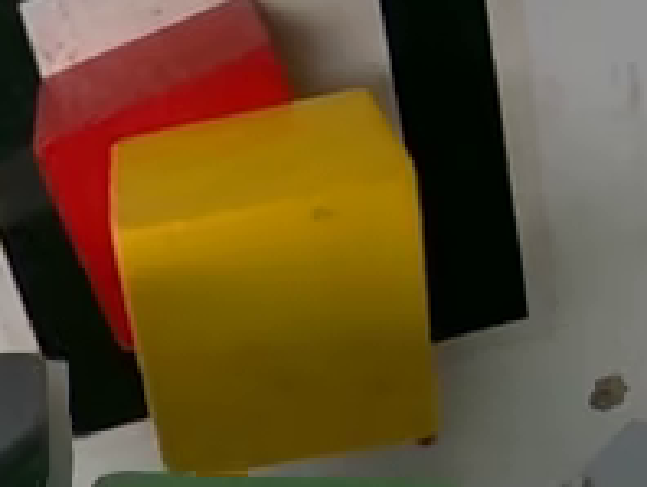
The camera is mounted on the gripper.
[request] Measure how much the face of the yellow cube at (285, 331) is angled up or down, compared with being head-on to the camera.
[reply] Down by 27°
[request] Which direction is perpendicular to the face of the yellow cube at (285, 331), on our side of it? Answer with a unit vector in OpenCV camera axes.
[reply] x=0.16, y=0.39, z=-0.91
